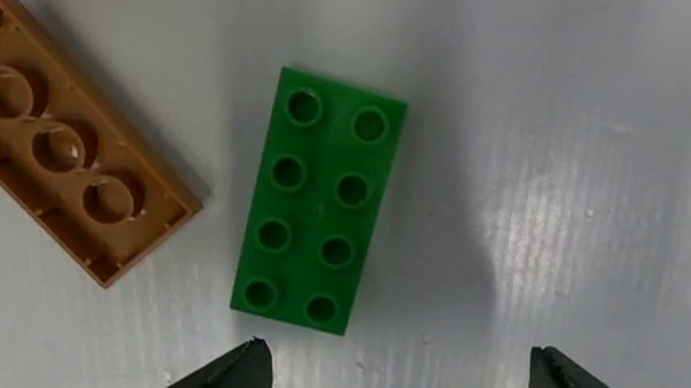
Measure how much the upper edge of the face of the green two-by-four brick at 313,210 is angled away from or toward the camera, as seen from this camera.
8° toward
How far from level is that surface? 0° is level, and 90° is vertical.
4°
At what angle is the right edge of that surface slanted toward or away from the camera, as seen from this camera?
3° toward
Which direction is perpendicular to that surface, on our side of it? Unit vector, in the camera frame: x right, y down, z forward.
(0.01, 0.11, -0.99)
